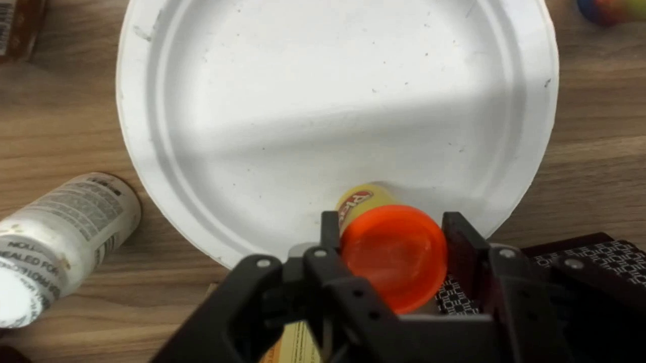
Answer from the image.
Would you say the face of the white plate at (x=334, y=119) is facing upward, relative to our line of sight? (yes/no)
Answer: No.
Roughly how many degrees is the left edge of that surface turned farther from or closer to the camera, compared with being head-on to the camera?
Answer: 0 deg.
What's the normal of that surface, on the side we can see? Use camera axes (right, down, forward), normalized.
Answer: [-0.02, 0.39, -0.92]
